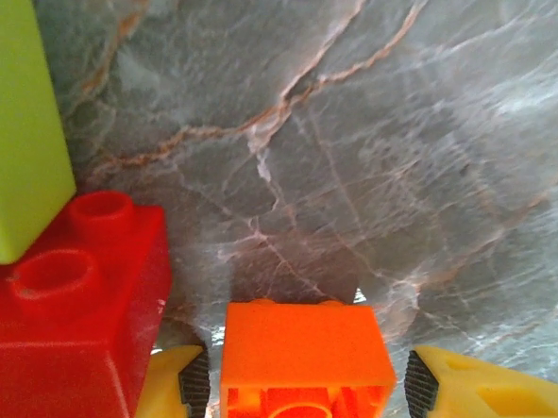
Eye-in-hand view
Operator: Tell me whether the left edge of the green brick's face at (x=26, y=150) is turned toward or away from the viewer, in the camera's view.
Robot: toward
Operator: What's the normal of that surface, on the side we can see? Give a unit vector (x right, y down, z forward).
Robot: (0.99, 0.02, 0.11)
